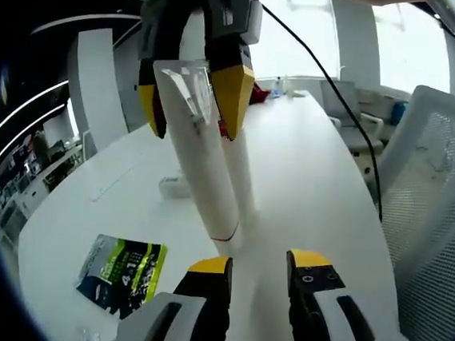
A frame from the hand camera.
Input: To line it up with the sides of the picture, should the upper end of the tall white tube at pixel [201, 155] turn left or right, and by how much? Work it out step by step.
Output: Ends: upper [180, 54]; lower [234, 253]
Result: turn it right by 15 deg
